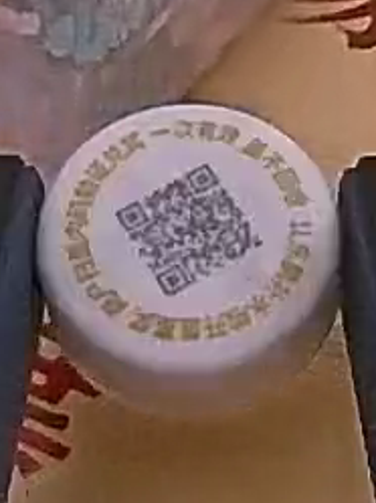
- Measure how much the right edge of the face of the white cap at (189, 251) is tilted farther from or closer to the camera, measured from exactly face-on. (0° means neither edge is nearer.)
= Closer to the camera by 6°.
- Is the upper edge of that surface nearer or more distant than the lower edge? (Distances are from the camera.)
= More distant.
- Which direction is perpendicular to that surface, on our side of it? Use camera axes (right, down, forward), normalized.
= (-0.09, -0.36, -0.93)
